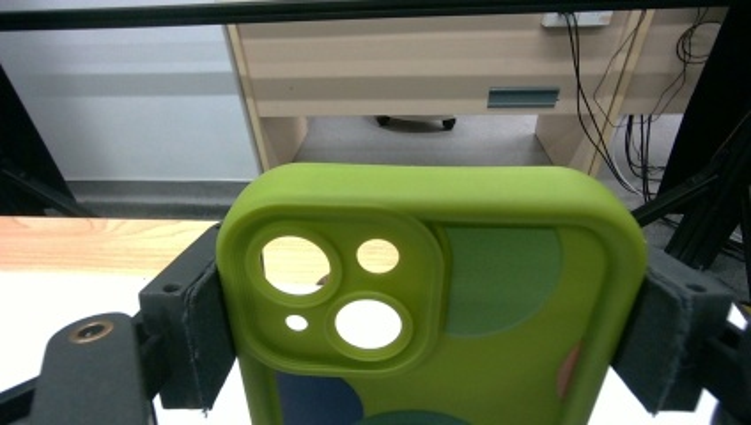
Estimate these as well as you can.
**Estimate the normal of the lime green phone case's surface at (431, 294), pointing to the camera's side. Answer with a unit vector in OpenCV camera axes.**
x=-0.03, y=0.40, z=-0.92

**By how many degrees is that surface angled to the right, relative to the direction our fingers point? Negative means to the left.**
-2

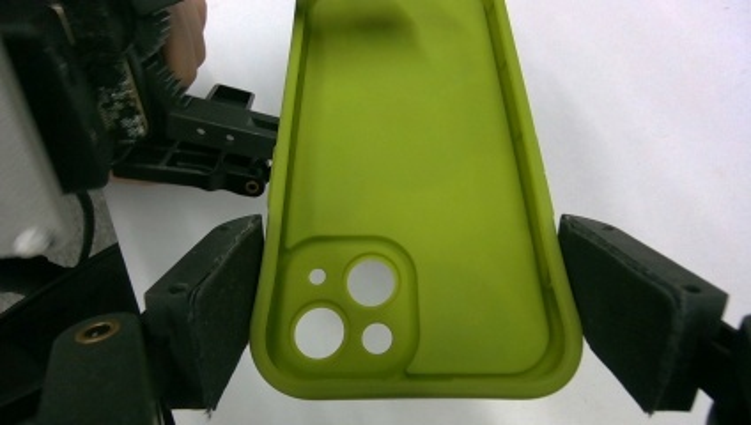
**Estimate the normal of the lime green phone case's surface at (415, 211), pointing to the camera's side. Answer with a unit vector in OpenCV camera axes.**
x=0.01, y=-0.42, z=-0.91

